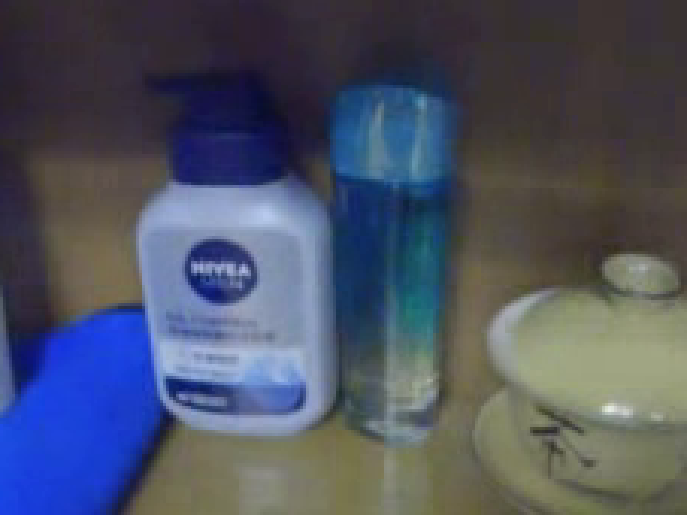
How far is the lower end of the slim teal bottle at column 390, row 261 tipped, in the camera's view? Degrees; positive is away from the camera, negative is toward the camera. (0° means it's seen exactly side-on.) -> 34
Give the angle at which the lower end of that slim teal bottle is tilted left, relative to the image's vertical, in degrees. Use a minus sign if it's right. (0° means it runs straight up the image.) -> 1
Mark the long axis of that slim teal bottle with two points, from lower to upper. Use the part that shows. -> column 388, row 440 and column 393, row 83
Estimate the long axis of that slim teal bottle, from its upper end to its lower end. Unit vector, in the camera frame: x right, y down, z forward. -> x=0.02, y=0.85, z=0.53
